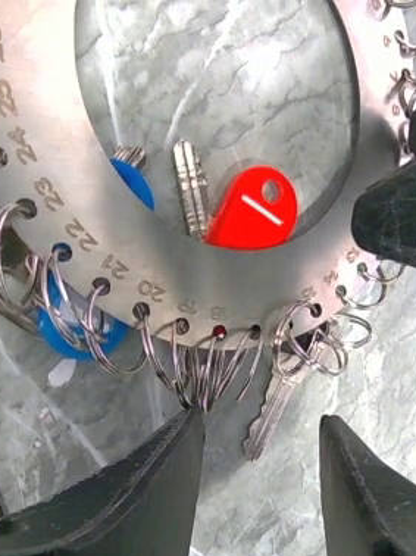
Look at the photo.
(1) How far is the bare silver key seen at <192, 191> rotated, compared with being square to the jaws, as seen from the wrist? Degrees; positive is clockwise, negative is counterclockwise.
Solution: -12
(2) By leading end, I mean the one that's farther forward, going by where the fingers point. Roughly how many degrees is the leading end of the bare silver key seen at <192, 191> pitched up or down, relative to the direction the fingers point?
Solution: 54 deg up
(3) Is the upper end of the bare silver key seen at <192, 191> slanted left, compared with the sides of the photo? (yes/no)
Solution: yes
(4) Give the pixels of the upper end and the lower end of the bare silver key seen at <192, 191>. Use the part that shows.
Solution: <182, 140> and <202, 240>
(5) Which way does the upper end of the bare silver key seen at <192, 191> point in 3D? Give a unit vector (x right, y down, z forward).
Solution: x=-0.19, y=-0.98, z=-0.09
